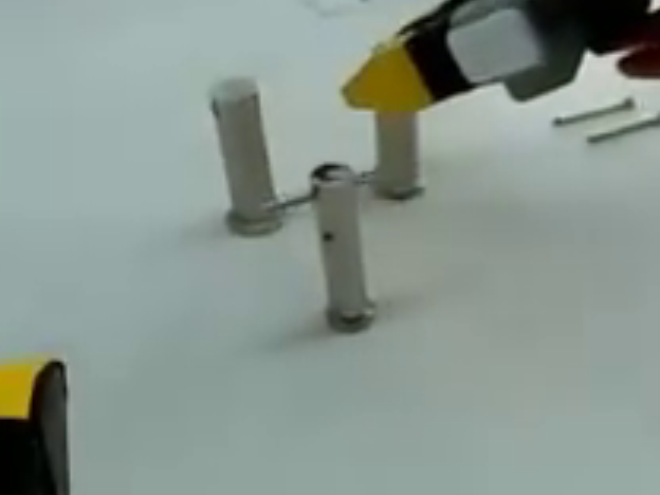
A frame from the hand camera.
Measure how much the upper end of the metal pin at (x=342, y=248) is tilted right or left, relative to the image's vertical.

6 degrees left

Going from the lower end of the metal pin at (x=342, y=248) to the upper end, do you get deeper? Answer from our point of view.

no

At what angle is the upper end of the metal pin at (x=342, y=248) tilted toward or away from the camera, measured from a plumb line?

1 degree away from the camera

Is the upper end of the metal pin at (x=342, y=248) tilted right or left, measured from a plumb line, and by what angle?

1 degree right

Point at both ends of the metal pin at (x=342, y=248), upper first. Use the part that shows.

(x=333, y=165) and (x=351, y=332)

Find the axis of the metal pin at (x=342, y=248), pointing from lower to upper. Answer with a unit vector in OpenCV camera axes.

x=-0.09, y=-0.77, z=-0.63

